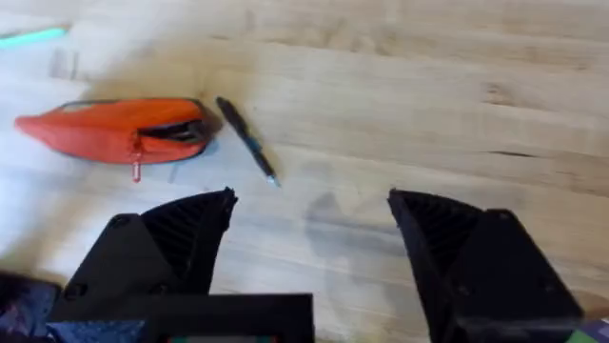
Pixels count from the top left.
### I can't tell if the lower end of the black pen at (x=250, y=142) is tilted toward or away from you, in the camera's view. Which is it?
Toward.

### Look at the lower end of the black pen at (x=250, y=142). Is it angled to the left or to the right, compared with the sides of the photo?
Right.

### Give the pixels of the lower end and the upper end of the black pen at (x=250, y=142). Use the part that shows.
(x=279, y=187) and (x=220, y=96)

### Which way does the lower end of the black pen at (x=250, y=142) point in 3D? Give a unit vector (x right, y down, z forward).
(0.55, 0.82, -0.14)

